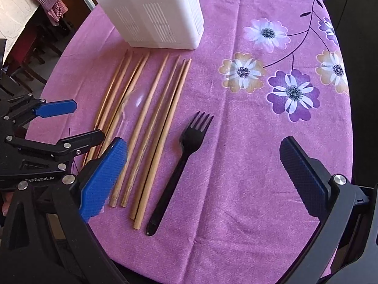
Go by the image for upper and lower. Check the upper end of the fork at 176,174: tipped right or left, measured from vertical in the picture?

Right.

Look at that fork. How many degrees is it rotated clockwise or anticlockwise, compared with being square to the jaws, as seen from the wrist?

Clockwise by 27°.

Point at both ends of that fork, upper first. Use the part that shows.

203,111 and 148,235

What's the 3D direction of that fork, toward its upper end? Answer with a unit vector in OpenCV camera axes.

[0.40, -0.92, 0.03]

